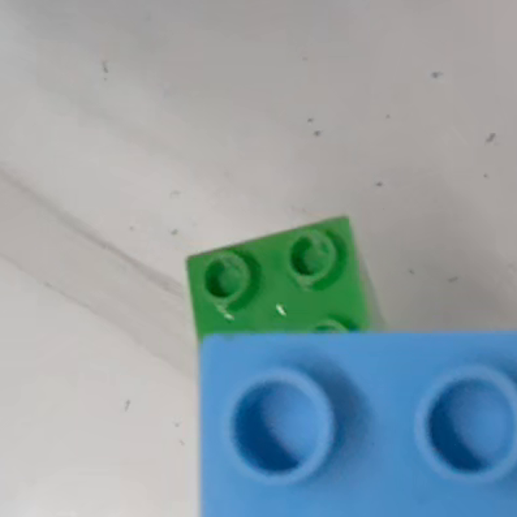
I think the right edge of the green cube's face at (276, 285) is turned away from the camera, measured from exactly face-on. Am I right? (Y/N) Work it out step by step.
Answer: Normal (right, down, forward): x=-0.24, y=-0.44, z=-0.87
Result: N
